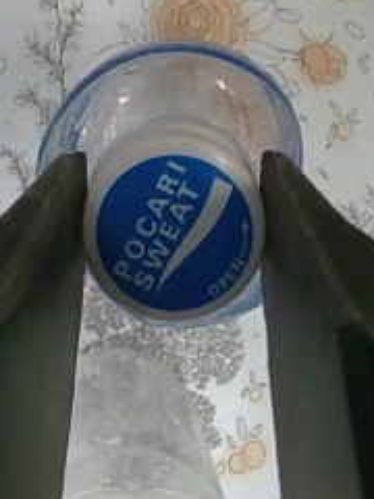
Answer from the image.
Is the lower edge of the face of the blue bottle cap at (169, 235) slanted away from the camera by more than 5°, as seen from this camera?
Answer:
yes
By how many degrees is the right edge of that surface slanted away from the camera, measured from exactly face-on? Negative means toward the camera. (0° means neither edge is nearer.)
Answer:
0
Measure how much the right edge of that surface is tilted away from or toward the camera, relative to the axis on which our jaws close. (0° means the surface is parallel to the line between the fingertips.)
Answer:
1° away
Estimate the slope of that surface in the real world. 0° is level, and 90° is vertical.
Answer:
9°
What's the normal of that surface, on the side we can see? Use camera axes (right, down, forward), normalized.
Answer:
(0.02, 0.28, -0.96)
